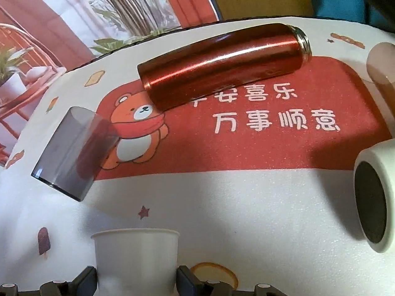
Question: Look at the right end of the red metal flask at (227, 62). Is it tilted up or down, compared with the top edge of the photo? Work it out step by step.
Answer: Ends: right (311, 48); left (145, 89)
Result: Up.

